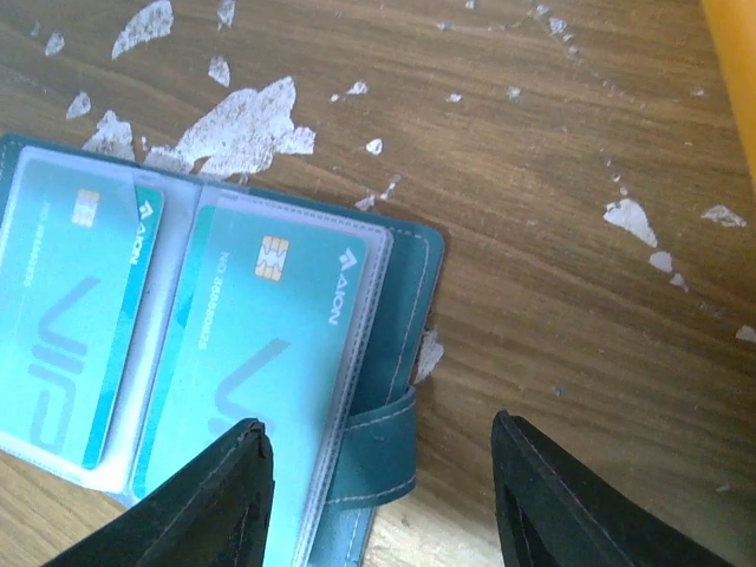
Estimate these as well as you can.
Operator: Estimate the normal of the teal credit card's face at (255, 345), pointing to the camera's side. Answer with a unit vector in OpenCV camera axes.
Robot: (-0.34, -0.07, -0.94)
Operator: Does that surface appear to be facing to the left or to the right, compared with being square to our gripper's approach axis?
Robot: To the left.
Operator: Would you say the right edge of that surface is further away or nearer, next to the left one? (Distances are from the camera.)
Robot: Nearer.
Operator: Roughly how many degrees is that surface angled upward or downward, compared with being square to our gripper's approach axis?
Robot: Upward by 31 degrees.
